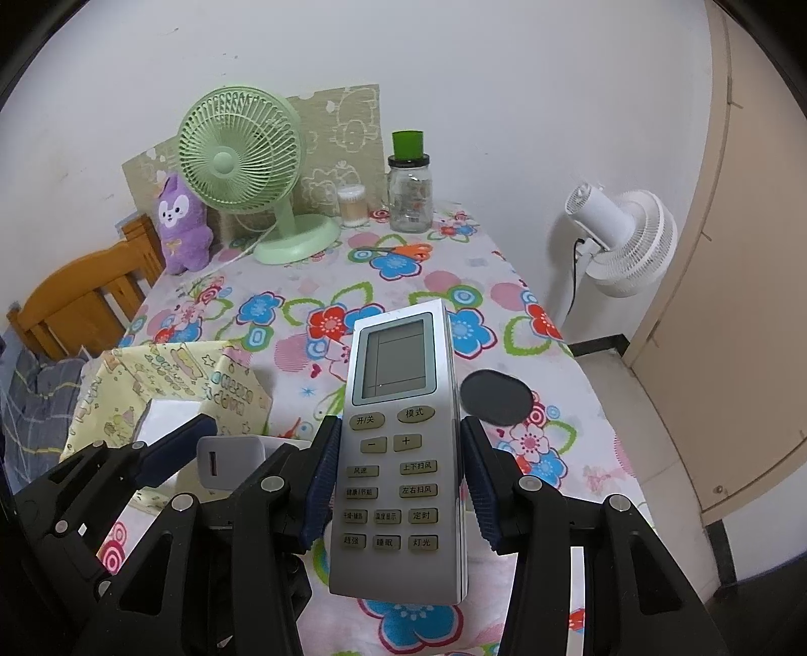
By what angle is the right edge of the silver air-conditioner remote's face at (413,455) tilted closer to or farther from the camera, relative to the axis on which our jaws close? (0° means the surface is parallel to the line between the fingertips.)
Closer to the camera by 21 deg.

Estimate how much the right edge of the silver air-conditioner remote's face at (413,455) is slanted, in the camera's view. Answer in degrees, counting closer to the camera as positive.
19

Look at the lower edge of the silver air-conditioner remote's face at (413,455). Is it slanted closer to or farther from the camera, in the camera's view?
Closer to the camera.

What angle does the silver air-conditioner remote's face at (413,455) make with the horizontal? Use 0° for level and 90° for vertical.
18 deg.

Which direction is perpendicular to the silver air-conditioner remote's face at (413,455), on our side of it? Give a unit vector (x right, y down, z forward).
[-0.35, -0.62, -0.71]

